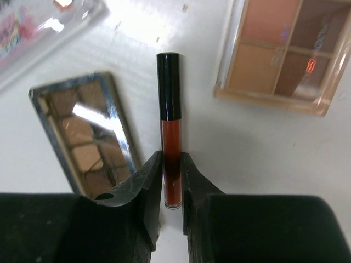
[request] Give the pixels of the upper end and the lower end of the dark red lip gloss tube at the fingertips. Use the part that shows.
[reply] column 168, row 52 and column 173, row 209
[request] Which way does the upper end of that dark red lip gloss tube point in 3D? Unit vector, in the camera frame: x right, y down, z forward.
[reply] x=-0.02, y=-0.95, z=-0.33
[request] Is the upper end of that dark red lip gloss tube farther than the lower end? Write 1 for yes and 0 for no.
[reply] 0
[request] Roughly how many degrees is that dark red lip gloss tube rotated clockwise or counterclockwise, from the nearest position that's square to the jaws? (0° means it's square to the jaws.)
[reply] counterclockwise by 1°
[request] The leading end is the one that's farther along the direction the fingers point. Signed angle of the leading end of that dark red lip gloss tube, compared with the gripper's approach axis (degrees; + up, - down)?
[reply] 59
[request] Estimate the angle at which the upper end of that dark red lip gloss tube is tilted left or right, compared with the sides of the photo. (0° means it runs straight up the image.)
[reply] left by 2°
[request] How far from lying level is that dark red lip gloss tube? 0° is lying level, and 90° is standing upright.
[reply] 1°
